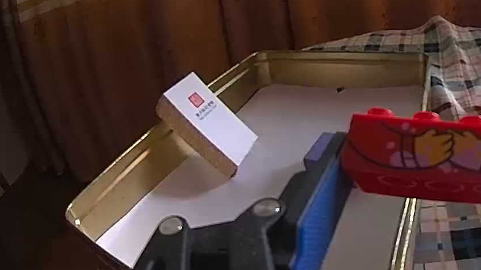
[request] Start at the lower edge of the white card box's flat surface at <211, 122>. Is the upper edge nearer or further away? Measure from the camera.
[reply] further away
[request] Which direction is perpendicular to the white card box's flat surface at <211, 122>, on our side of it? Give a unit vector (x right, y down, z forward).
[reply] [0.42, -0.54, -0.73]
